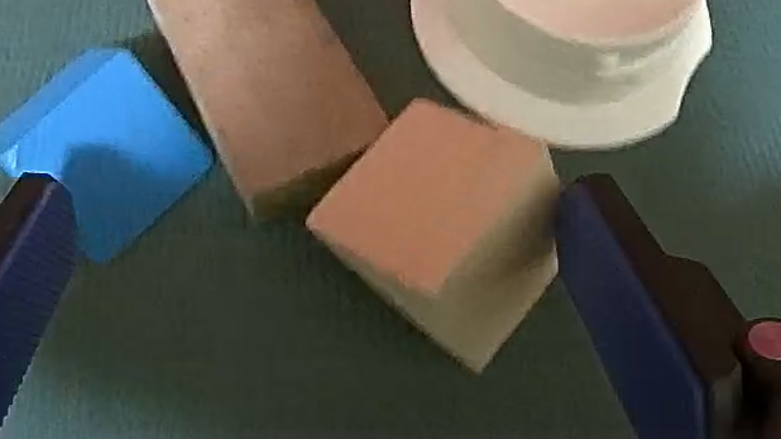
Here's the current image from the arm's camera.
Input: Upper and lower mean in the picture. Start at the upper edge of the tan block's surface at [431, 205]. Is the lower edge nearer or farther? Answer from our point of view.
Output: Nearer.
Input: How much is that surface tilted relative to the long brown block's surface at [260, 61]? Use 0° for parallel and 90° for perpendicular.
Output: 21°.
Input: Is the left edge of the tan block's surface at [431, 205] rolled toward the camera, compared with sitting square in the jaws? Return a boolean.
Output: False
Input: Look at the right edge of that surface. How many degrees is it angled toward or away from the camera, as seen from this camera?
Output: Toward the camera by 15°.
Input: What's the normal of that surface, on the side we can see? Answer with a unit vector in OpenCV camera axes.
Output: (-0.27, -0.50, -0.82)
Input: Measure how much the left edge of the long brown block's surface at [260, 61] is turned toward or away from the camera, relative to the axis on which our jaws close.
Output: Away from the camera by 3°.
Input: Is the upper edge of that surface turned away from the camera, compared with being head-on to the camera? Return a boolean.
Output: True
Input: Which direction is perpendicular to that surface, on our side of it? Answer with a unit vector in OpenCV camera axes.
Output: (0.04, -0.34, -0.94)
